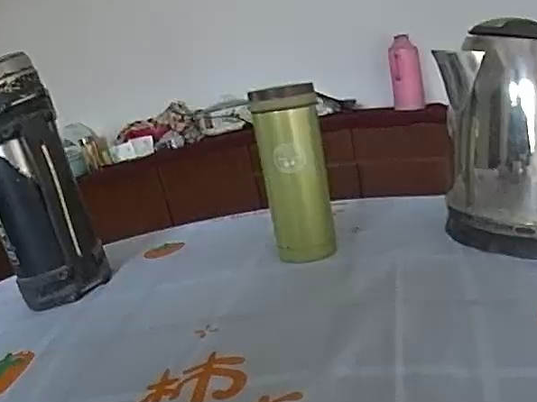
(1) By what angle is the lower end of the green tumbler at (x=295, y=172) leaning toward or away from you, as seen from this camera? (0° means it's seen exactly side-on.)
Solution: 10 degrees away
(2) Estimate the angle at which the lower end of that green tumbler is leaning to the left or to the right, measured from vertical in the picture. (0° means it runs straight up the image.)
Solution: 10 degrees right
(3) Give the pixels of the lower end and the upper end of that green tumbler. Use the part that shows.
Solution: (x=310, y=261) and (x=279, y=86)
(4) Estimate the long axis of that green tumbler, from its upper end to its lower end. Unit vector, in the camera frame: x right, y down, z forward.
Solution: (0.19, 0.96, 0.21)
